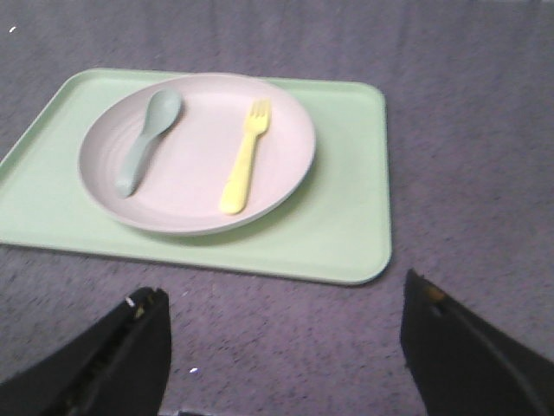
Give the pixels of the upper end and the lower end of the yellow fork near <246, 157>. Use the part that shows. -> <262, 98> and <229, 214>
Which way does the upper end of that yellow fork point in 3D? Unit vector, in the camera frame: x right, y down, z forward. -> x=0.15, y=-0.76, z=0.63
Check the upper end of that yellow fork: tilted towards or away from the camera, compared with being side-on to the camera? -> Away from the camera.
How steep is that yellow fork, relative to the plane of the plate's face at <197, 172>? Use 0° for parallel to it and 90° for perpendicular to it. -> 1°.
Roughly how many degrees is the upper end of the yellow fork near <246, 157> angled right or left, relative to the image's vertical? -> 16° right.
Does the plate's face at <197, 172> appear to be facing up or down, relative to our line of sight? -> Up.
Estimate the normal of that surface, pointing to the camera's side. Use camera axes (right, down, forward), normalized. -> x=-0.05, y=-0.63, z=-0.78
